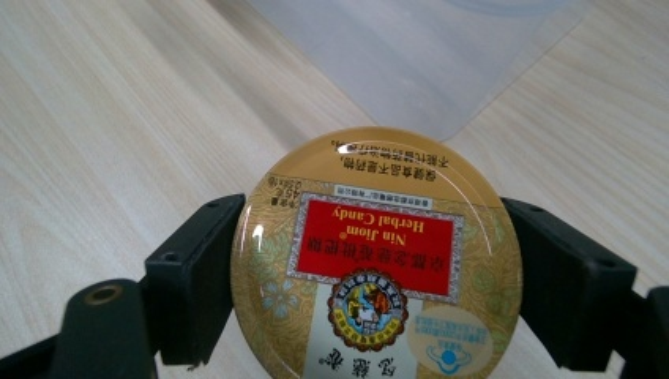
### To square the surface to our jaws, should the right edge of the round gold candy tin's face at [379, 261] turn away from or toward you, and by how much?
turn it 1 deg away from me

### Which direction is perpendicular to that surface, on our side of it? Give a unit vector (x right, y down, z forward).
(-0.02, -0.22, -0.98)

